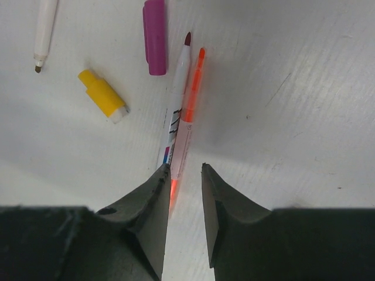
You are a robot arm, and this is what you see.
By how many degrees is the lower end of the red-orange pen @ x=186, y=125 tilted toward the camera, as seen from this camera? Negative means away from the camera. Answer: -28
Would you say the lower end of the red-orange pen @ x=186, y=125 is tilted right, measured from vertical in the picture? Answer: nope
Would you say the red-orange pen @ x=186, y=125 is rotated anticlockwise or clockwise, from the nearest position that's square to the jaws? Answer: clockwise
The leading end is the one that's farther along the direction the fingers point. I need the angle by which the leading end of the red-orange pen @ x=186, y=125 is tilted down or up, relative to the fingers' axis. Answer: up by 69 deg
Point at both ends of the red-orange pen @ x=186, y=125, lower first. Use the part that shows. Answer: x=170, y=199 and x=203, y=48
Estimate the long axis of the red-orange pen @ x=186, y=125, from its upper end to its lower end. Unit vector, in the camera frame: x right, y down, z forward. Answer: x=-0.20, y=0.86, z=0.47
